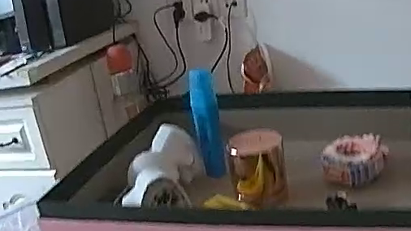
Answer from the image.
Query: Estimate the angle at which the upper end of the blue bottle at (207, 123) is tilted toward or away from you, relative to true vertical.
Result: 0 degrees
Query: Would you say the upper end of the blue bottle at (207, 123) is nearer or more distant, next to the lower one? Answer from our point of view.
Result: nearer
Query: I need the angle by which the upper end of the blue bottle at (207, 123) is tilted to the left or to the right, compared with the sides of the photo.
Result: to the left by 10 degrees
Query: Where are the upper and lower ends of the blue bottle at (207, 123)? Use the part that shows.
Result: (198, 68) and (216, 177)
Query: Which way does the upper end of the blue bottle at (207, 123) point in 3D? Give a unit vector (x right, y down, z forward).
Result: (-0.16, -0.93, -0.32)
